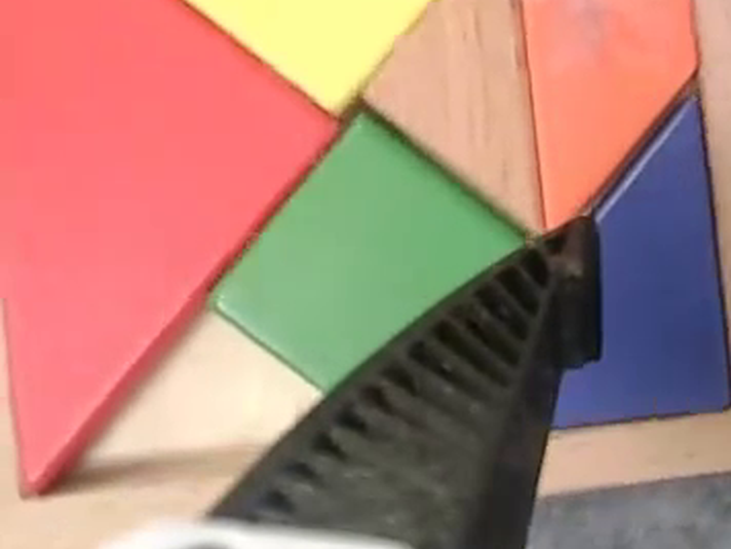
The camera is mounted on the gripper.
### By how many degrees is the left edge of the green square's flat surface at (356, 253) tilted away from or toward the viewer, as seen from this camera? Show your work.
Normal (right, down, forward): x=-0.19, y=0.17, z=-0.97
Result: away by 12 deg

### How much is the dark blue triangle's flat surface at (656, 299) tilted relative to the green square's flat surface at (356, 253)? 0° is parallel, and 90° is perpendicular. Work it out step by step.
Normal (right, down, forward): x=-0.22, y=0.15, z=-0.96
Other normal: x=-0.19, y=0.17, z=-0.97
Result: 2 deg

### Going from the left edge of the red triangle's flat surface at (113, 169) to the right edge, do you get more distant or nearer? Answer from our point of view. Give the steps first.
Normal (right, down, forward): x=-0.21, y=0.17, z=-0.96
Result: nearer

